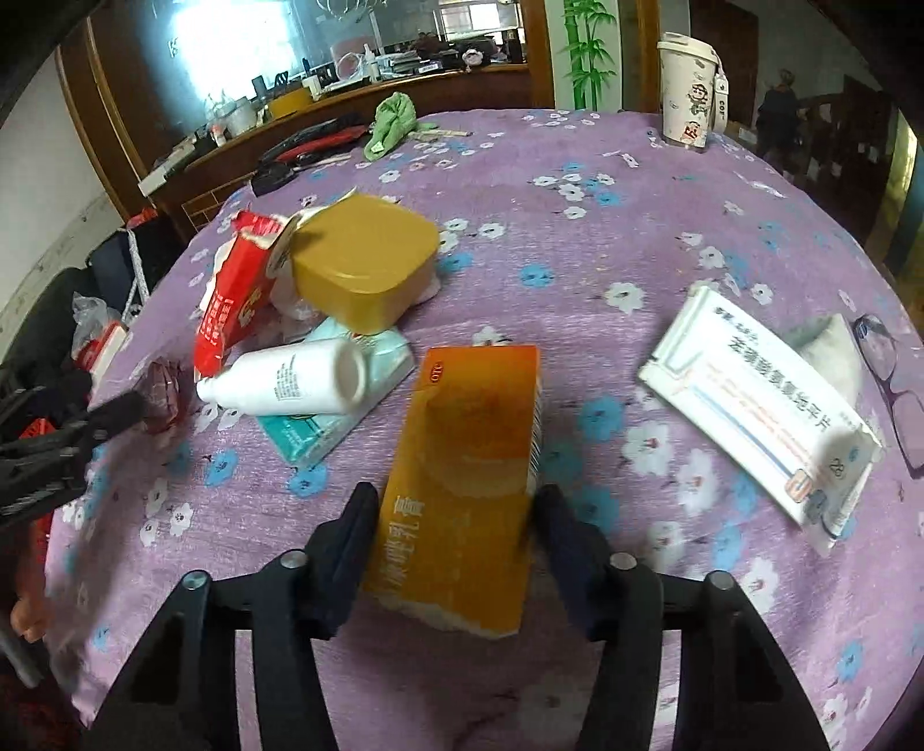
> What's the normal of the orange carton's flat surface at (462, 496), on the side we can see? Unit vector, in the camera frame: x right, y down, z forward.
[-0.07, -0.62, -0.79]
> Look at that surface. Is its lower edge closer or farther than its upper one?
closer
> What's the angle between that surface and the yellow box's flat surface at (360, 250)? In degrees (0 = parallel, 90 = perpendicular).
25°
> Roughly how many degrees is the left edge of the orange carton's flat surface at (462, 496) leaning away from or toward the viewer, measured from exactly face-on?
4° away
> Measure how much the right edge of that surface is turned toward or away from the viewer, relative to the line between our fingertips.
5° toward
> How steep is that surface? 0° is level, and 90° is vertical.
4°
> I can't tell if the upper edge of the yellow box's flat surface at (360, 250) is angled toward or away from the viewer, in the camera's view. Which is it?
away
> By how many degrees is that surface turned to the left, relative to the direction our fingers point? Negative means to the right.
-17
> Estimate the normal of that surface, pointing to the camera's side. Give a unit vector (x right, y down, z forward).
[0.26, -0.35, -0.90]
